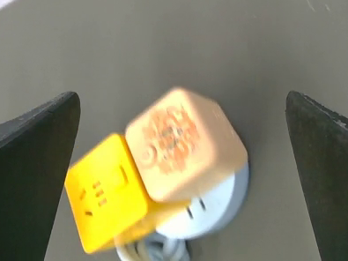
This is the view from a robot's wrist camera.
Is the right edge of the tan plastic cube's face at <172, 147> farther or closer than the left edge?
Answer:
Closer
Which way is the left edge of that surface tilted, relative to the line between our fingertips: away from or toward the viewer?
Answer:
Away
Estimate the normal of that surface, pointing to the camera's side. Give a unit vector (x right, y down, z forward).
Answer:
(-0.52, -0.10, -0.85)
